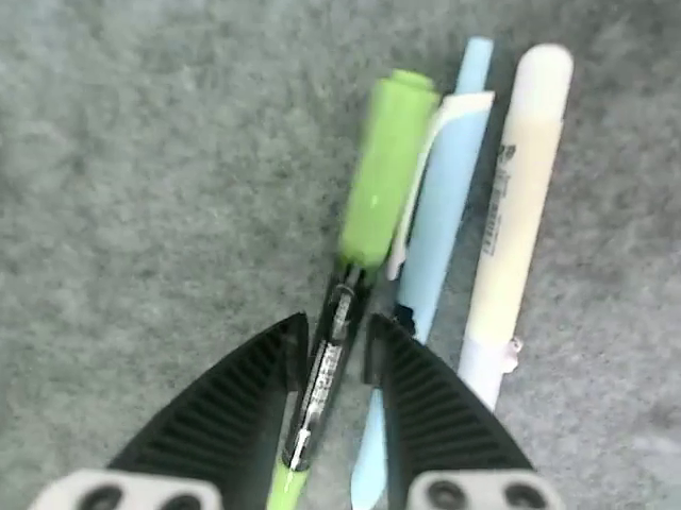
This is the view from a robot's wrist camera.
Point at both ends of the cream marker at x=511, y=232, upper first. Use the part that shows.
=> x=553, y=44 and x=473, y=404
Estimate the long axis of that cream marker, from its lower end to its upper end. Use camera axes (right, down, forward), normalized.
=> [0.08, -0.93, -0.37]
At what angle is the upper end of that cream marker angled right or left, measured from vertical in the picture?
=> Right by 12°
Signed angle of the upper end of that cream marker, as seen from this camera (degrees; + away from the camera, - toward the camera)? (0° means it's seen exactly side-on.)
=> -18
